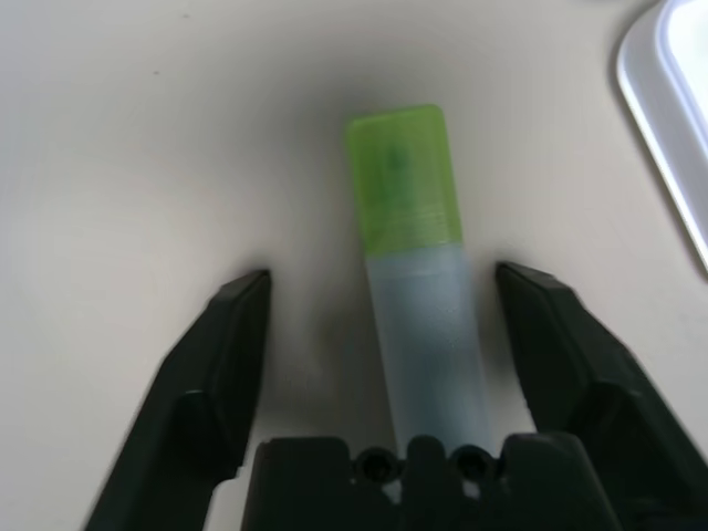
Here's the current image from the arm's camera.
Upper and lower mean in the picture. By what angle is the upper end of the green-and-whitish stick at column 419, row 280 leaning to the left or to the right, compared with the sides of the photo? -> 10° left
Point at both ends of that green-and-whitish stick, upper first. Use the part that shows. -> column 389, row 112 and column 449, row 455
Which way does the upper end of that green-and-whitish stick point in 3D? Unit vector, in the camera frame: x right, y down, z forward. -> (-0.18, -0.98, -0.05)
